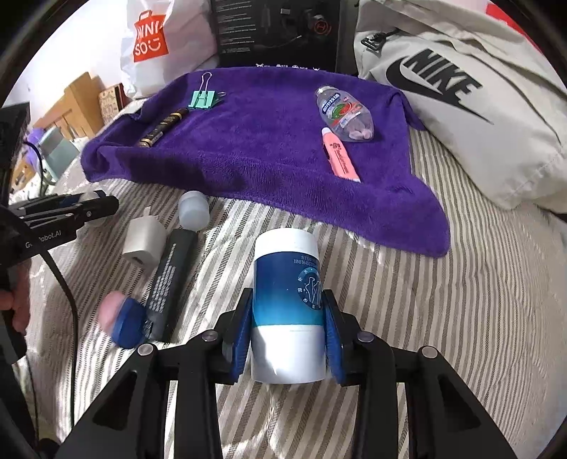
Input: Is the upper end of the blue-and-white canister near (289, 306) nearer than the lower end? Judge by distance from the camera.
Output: no
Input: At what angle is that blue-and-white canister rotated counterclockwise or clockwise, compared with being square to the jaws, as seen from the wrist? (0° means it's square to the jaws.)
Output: 0°
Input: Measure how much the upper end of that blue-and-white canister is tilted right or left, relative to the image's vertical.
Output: 0°
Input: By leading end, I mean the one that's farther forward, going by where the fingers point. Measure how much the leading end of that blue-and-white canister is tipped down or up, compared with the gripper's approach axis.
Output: 49° up
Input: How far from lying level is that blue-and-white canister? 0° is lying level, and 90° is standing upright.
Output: 2°
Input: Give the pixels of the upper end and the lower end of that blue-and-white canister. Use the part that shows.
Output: (289, 228) and (289, 383)
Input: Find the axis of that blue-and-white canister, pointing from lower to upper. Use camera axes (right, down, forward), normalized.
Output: x=0.01, y=-0.87, z=0.49
